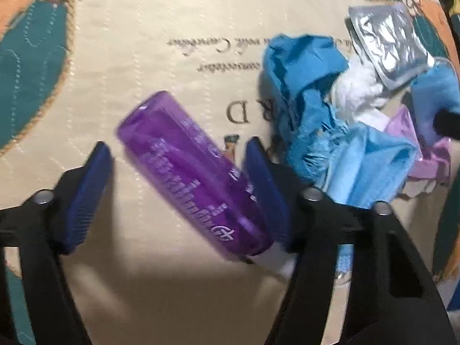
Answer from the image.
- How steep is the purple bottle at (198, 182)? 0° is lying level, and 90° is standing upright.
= 3°.
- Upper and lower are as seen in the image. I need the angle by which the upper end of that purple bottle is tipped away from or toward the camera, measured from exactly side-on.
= 13° toward.
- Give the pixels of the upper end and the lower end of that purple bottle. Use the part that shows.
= (137, 105) and (262, 253)
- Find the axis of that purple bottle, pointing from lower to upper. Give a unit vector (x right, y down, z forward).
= [-0.61, -0.75, -0.25]
